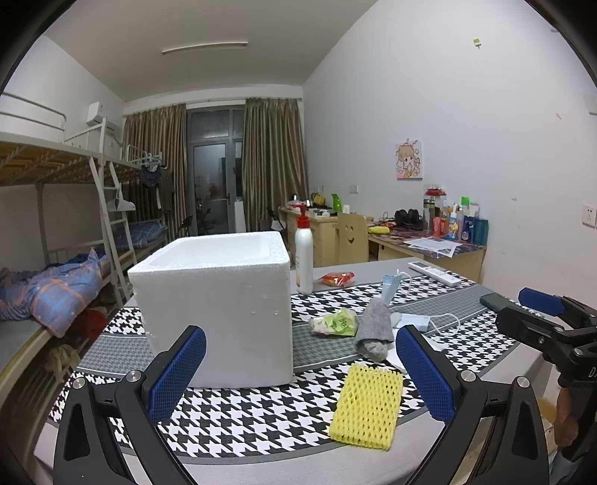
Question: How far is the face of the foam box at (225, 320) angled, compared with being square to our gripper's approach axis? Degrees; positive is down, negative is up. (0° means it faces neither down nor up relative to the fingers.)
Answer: 1

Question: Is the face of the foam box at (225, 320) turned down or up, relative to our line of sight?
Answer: down

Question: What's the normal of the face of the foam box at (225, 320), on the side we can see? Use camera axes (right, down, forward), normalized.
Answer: [0.19, 0.21, -0.96]

